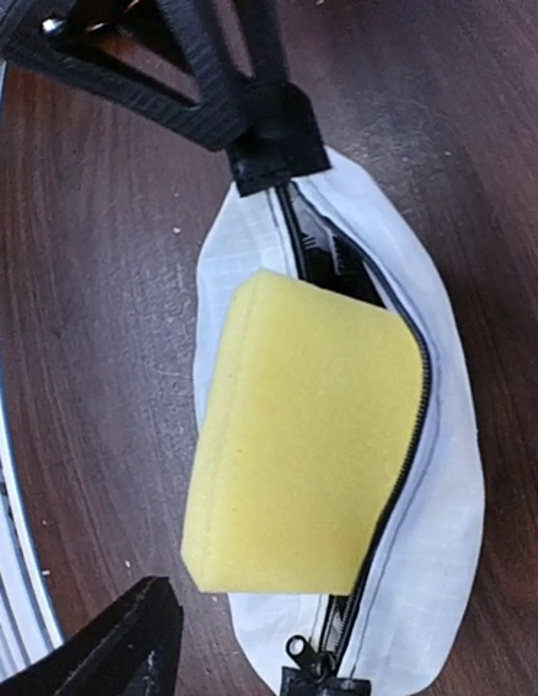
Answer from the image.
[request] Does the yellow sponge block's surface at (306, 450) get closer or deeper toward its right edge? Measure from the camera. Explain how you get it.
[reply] Normal (right, down, forward): [0.19, -0.10, -0.98]
Result: Deeper
